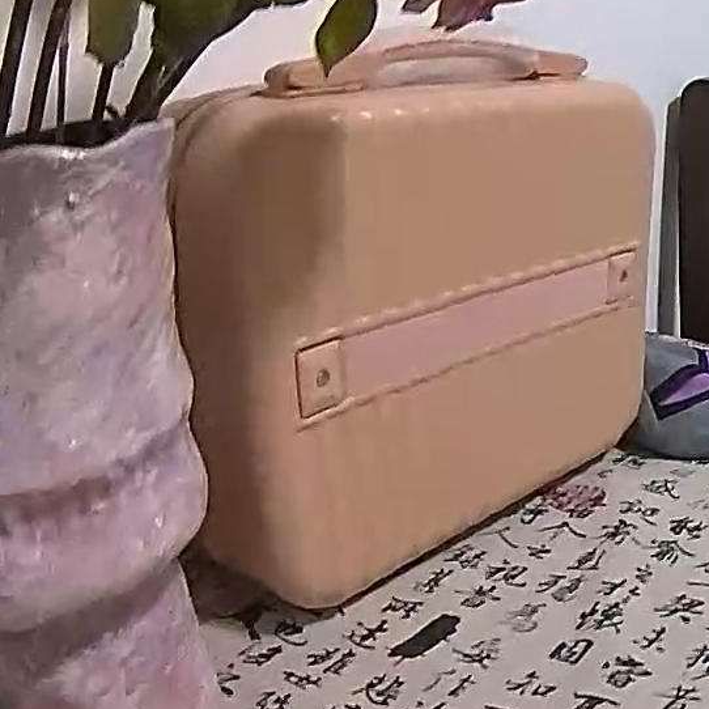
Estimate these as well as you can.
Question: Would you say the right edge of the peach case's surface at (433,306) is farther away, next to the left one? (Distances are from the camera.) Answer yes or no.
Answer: Yes.

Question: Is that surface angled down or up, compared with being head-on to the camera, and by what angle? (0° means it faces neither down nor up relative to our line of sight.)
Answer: 13 degrees down.

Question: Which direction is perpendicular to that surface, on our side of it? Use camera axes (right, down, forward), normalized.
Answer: (0.63, 0.18, -0.76)

